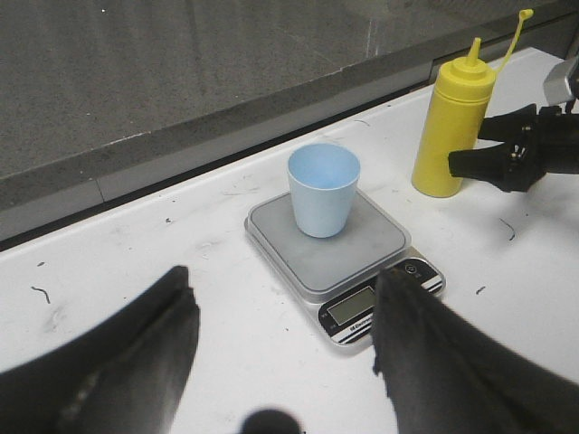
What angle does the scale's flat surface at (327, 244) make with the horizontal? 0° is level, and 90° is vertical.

1°

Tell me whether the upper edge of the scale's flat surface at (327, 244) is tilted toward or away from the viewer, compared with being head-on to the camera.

away from the viewer

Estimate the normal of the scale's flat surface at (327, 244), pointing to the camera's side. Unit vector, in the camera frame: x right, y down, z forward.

x=0.00, y=-0.70, z=-0.72

